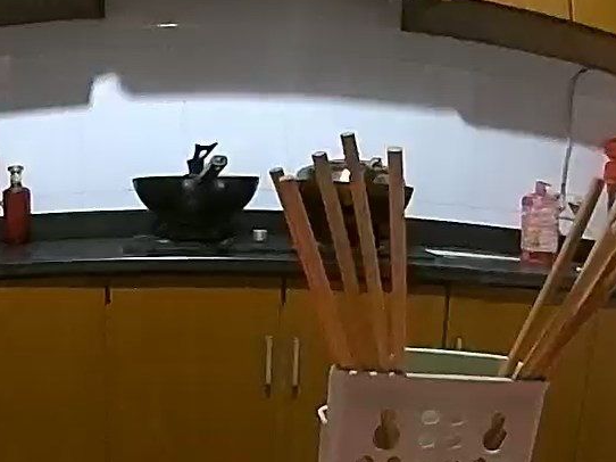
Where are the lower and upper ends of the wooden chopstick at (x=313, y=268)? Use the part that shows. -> (x=344, y=369) and (x=279, y=168)
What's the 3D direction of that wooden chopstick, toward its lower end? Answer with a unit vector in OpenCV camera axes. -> x=0.27, y=0.86, z=0.44
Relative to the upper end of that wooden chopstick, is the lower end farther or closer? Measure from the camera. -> farther
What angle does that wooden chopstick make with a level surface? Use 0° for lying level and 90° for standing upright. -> 58°
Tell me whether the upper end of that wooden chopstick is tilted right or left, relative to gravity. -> left
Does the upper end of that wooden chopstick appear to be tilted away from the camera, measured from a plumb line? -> no
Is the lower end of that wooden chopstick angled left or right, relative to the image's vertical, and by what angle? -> 18° right
